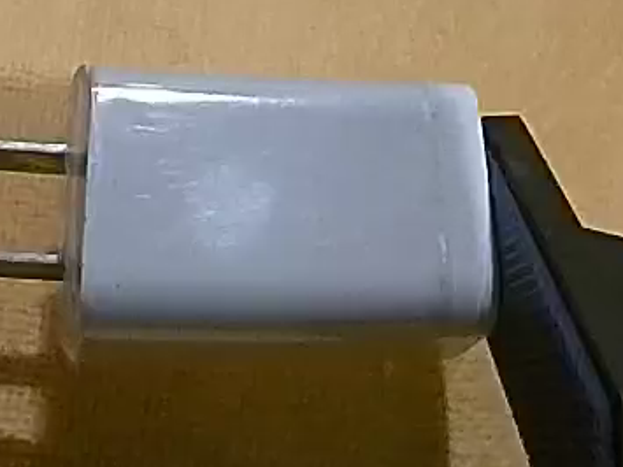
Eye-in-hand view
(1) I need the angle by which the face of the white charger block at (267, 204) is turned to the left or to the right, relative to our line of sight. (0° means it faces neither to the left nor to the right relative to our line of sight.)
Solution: 8 degrees right
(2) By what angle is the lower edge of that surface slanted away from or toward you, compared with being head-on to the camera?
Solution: 19 degrees toward
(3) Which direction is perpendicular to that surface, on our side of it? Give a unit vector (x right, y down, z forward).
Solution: x=0.16, y=-0.30, z=-0.94
